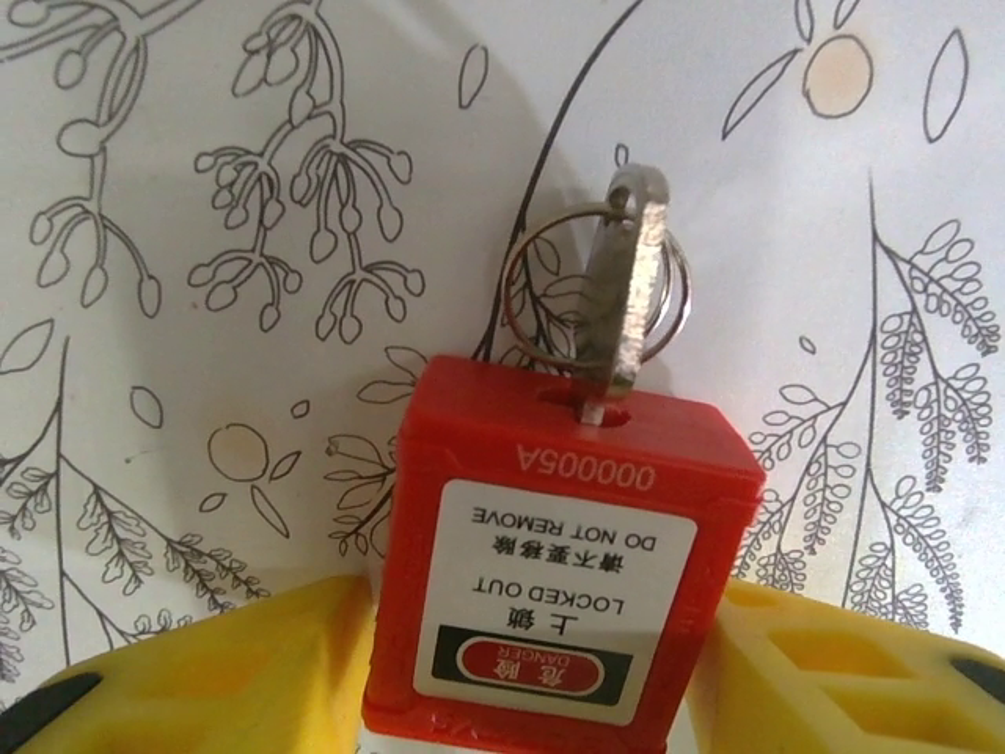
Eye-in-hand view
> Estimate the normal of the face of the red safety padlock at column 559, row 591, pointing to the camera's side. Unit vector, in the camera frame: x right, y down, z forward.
(-0.03, 0.34, -0.94)
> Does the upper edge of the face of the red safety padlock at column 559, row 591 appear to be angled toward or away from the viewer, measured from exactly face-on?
toward the viewer
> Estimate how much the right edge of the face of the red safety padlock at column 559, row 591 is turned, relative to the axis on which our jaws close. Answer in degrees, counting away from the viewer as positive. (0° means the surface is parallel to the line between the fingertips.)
-1
